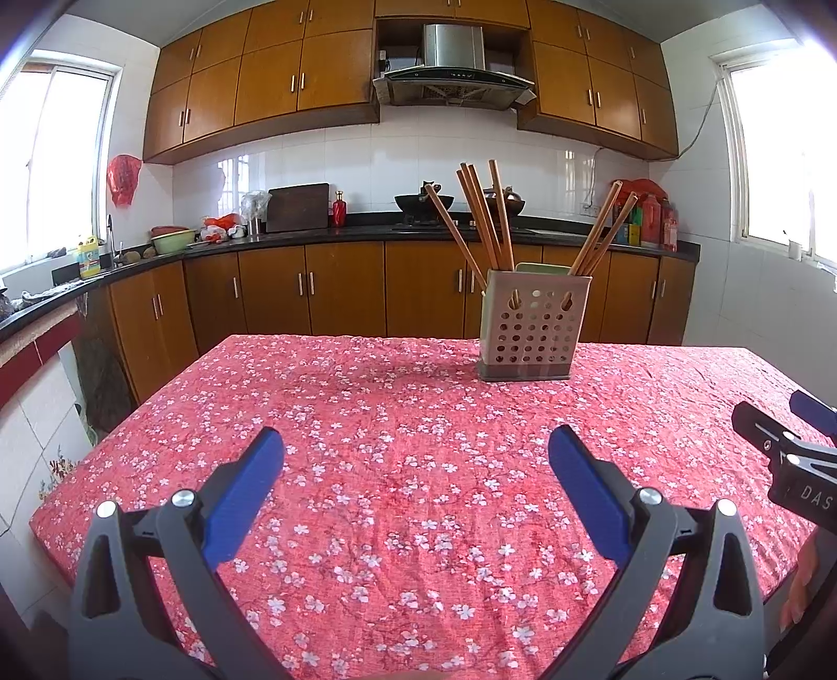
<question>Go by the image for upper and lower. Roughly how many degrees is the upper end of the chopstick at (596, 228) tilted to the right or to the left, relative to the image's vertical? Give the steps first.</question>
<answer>Ends: upper (619, 180); lower (571, 276)
Result: 26 degrees right</answer>
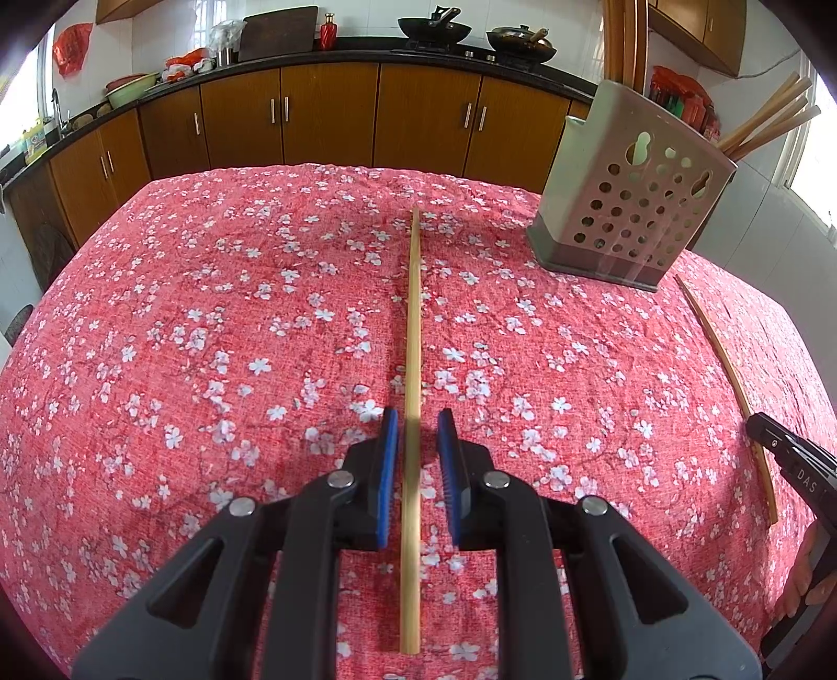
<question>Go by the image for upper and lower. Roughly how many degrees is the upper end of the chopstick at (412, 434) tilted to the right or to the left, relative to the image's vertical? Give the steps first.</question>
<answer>Ends: upper (416, 207); lower (409, 654)
Result: 1 degree right</answer>
